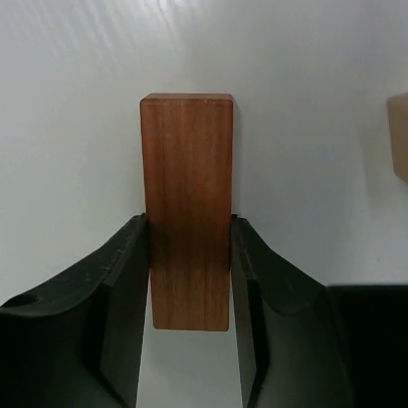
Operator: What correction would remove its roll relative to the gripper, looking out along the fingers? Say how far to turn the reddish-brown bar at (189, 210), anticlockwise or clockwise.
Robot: 0 deg
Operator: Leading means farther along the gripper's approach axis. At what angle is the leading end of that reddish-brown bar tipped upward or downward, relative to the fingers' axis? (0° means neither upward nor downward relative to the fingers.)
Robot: up by 60 deg
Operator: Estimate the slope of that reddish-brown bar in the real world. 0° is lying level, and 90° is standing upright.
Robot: 0 deg
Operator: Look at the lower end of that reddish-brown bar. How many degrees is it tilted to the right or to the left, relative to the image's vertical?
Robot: right by 2 deg
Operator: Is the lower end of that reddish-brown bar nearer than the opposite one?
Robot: no
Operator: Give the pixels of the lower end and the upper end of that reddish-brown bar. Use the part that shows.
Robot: (192, 332) and (185, 93)
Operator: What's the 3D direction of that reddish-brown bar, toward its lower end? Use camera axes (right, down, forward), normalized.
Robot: x=0.01, y=0.92, z=0.40
